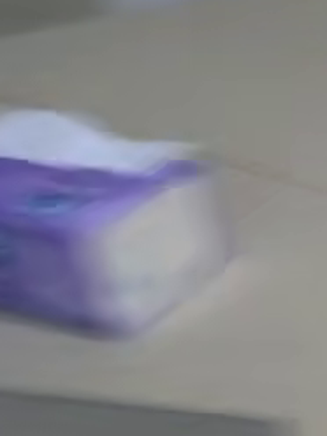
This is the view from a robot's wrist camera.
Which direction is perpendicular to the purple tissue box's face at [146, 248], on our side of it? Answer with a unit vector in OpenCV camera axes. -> (0.82, 0.16, -0.55)
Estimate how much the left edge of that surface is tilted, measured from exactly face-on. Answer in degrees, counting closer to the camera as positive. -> 55
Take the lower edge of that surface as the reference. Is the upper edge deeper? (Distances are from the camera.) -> No
